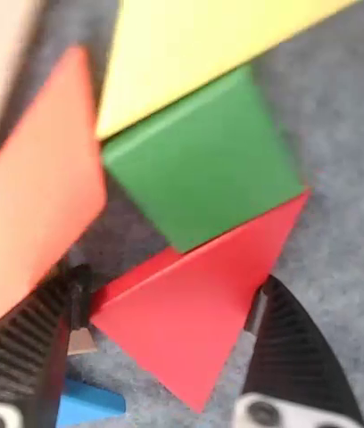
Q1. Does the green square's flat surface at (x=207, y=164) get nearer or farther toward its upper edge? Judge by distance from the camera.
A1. Nearer

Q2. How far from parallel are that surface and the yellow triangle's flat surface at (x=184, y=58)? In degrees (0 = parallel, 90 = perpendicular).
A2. 8°

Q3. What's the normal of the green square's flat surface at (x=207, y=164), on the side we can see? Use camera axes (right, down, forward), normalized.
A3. [0.12, 0.58, -0.80]

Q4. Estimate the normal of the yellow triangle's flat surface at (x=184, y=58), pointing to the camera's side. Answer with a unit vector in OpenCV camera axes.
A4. [0.04, 0.49, -0.87]

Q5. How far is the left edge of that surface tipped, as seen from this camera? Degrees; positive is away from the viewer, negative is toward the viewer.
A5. -3

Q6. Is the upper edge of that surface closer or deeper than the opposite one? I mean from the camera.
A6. Closer

